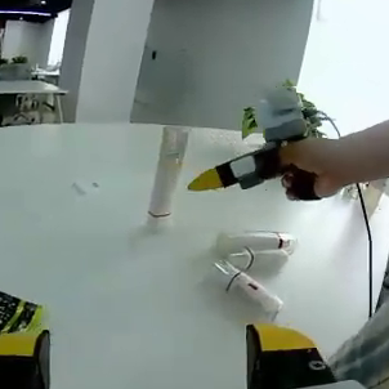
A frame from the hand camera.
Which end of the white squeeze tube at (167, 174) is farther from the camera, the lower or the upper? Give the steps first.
Ends: upper (177, 126); lower (157, 223)
Axis, lower to upper (right, down, forward): (0.24, -0.89, -0.39)
Result: lower

